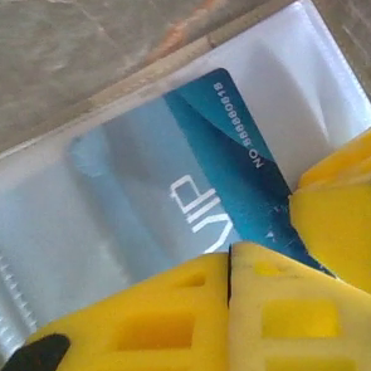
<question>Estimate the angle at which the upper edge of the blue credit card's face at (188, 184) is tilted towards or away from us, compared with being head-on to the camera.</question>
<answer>5 degrees away from us</answer>
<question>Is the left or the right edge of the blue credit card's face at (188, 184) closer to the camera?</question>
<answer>The left edge</answer>
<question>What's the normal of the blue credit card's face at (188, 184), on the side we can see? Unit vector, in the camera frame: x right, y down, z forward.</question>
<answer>[0.40, -0.08, -0.91]</answer>
